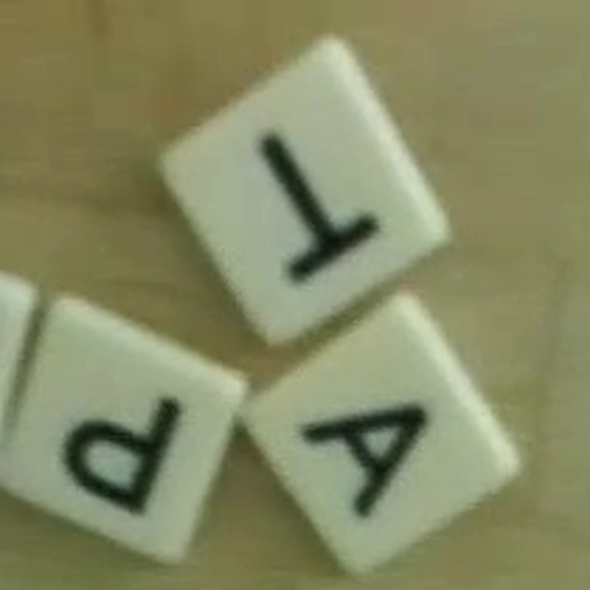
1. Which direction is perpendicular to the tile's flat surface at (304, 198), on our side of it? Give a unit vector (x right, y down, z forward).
(-0.13, 0.16, -0.98)
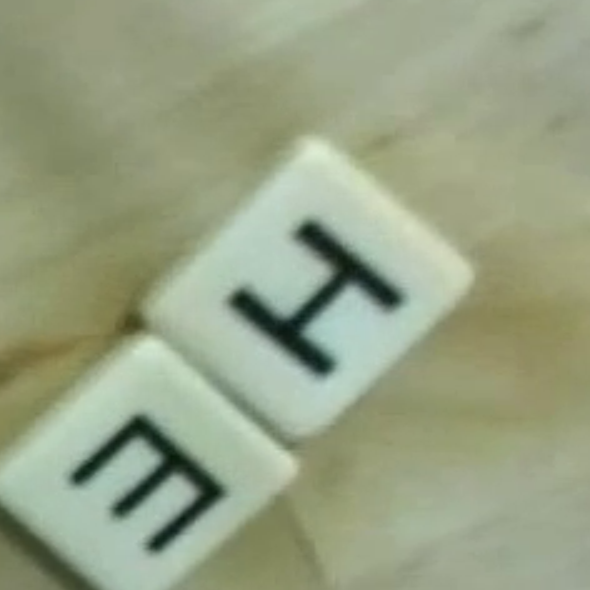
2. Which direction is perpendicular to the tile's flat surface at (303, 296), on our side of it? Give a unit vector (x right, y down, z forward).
(0.35, 0.22, -0.91)
